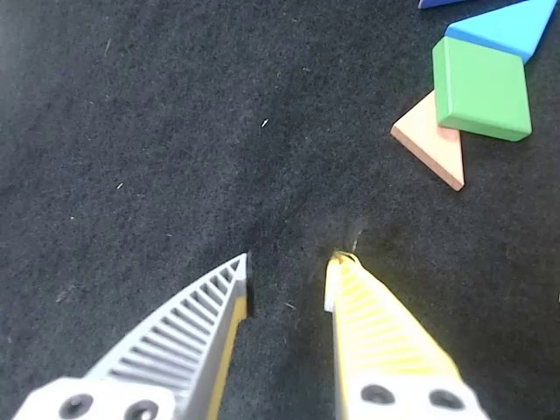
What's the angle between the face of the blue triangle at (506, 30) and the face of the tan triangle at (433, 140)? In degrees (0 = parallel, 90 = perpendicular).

5 degrees

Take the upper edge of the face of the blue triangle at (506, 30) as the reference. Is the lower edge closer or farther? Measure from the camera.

Closer

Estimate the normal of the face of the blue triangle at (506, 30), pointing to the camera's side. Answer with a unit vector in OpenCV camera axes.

(-0.10, -0.26, -0.96)

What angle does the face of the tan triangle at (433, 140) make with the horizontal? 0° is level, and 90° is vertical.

3 degrees

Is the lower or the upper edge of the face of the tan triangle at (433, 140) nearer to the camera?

The lower edge

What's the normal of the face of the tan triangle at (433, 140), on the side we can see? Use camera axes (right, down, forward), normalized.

(-0.10, -0.18, -0.98)

